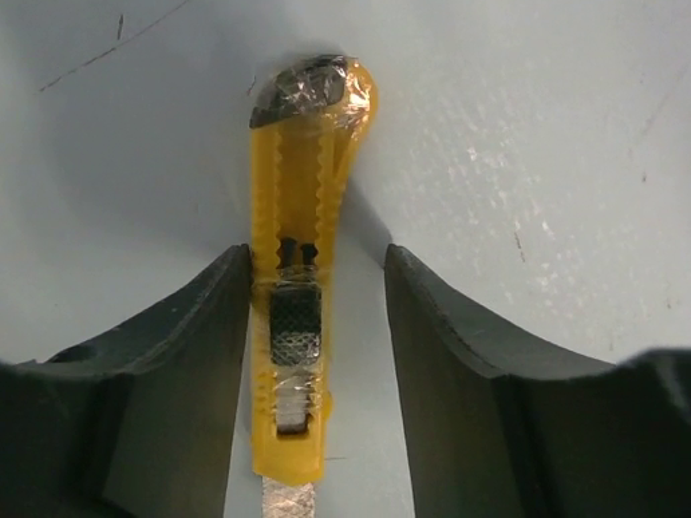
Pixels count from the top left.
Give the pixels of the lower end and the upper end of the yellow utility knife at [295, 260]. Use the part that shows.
[283, 484] and [306, 53]
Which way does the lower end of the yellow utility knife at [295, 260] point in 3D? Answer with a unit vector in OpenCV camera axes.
x=-0.07, y=0.95, z=0.32
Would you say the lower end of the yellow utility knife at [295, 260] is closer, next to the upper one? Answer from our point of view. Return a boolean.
false
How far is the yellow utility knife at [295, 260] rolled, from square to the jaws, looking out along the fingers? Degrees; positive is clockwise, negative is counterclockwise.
5
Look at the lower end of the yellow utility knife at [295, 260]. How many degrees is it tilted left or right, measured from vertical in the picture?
left by 3°
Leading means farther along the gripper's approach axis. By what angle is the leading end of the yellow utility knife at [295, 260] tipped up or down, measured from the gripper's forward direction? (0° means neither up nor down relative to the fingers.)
up by 51°
